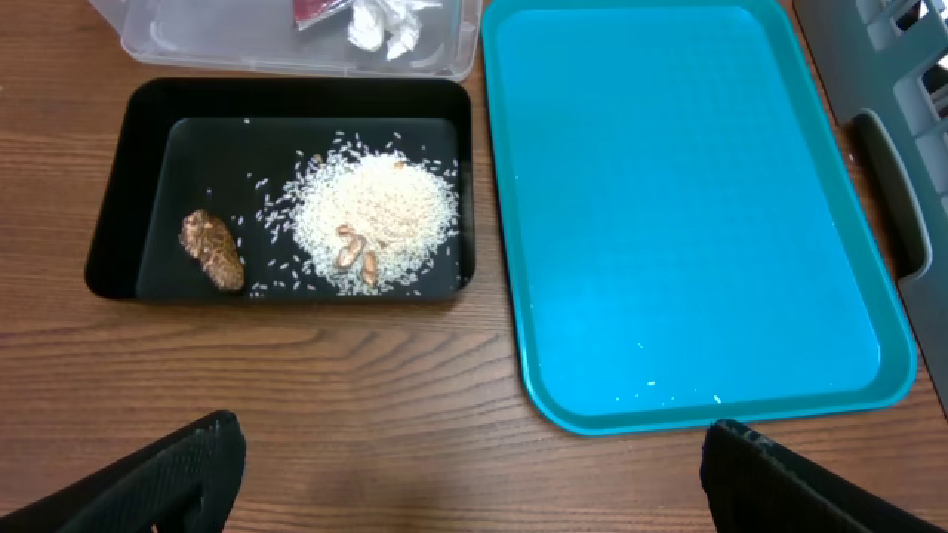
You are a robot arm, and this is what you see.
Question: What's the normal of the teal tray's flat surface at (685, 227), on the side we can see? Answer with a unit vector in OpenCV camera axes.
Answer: [0.05, -0.34, -0.94]

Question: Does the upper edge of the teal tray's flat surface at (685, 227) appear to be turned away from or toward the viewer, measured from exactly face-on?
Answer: away

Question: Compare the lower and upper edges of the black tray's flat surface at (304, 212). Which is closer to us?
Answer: lower

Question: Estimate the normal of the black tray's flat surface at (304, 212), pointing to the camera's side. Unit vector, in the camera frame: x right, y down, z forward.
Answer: [0.04, -0.34, -0.94]

